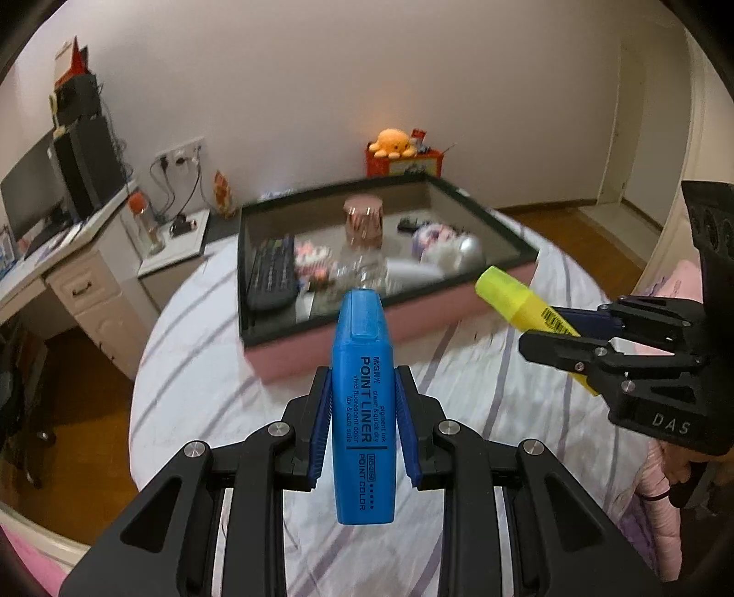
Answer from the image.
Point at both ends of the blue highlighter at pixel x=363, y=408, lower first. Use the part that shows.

x=366, y=525 and x=360, y=288

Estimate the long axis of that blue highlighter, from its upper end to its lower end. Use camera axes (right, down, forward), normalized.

x=0.03, y=0.87, z=-0.49

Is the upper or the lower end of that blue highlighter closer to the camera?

lower

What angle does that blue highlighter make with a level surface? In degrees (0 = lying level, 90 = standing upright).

17 degrees

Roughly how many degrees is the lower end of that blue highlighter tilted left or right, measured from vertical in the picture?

1 degree right

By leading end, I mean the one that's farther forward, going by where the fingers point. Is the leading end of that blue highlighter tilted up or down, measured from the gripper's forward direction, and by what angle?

46 degrees up

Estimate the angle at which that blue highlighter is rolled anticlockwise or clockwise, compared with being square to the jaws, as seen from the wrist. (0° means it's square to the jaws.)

2 degrees anticlockwise

